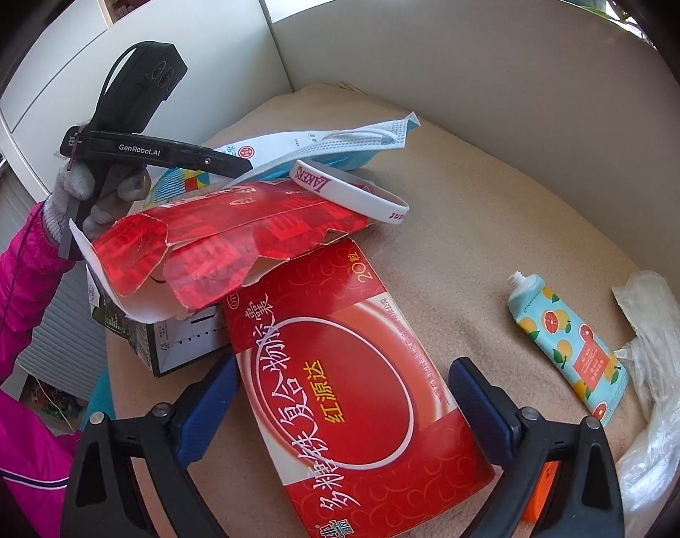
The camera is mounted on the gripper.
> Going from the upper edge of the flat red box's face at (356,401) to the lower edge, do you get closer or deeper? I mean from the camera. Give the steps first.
Normal (right, down, forward): [-0.01, -0.61, -0.79]
Result: Closer
